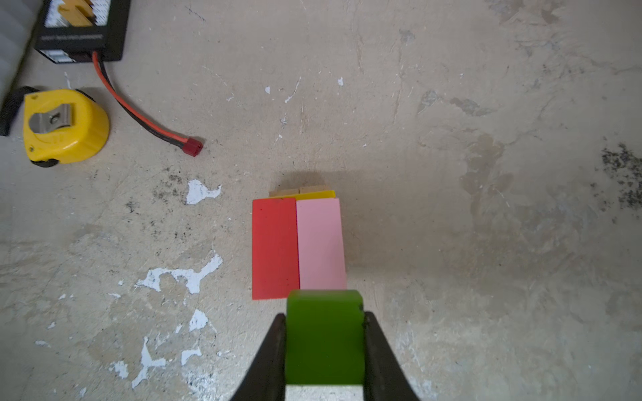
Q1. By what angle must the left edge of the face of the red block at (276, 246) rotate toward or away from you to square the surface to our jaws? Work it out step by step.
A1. Normal (right, down, forward): (-0.03, -0.21, -0.98)
Line between the fingertips: (1.00, 0.00, 0.01)
Result: Turn it 3° toward me.

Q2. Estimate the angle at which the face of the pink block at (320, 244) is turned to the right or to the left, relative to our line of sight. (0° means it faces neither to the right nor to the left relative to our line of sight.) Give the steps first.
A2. Normal (right, down, forward): (0.02, -0.21, -0.98)
Result: 1° to the right.

